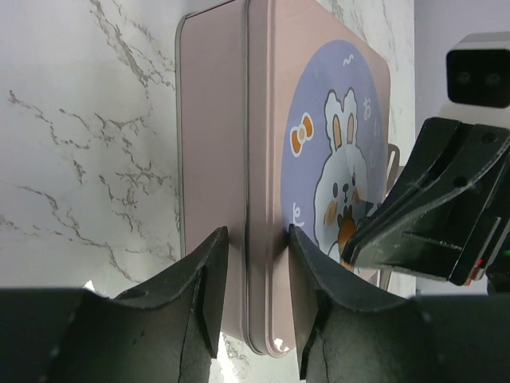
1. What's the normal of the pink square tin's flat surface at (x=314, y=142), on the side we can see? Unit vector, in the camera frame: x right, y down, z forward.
(0.78, 0.09, -0.62)
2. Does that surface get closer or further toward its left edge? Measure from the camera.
closer
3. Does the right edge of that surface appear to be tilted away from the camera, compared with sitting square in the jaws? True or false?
true
